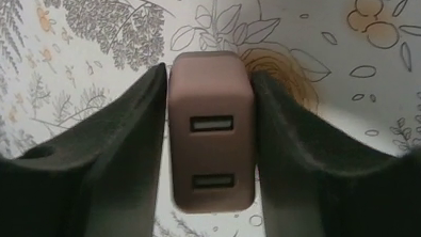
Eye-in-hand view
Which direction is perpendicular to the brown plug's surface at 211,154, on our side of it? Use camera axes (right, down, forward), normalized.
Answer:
(0.02, 0.41, -0.91)
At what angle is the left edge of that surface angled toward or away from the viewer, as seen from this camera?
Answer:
1 degree toward the viewer
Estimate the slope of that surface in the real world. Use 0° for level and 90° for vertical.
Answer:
44 degrees
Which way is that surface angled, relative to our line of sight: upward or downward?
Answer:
downward
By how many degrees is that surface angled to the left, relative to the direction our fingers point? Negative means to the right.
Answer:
-2
